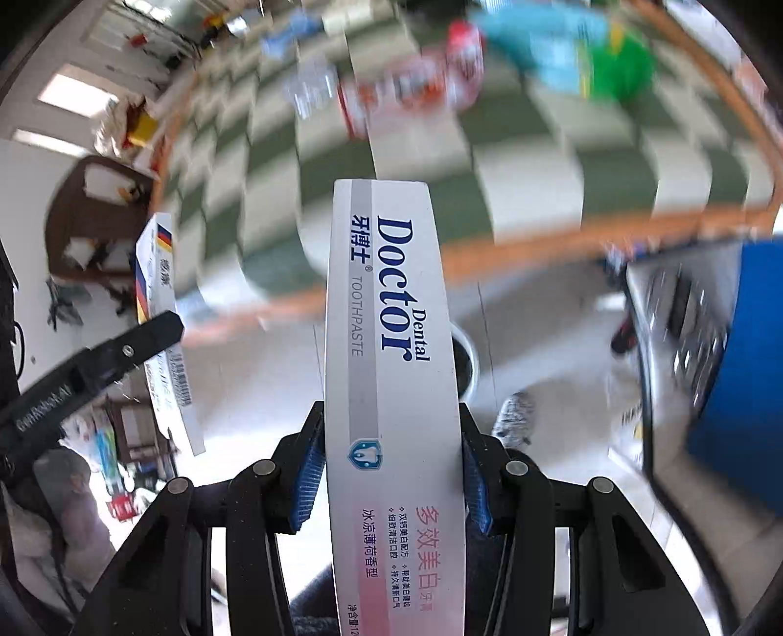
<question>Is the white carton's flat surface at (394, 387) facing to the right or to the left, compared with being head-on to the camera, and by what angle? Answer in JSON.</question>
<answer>{"direction": "right", "degrees": 8}</answer>
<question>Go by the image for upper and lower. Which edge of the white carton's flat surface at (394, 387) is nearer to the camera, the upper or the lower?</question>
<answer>the lower edge</answer>
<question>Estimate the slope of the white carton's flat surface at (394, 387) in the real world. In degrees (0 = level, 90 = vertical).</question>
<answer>33°</answer>
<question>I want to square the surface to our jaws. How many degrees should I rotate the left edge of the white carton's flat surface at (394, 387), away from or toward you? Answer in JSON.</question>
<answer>{"turn": "away", "degrees": 7}</answer>
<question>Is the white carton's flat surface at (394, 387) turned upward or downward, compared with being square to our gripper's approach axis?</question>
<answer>up</answer>
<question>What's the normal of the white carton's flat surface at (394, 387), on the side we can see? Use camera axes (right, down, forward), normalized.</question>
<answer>[0.13, -0.39, -0.91]</answer>
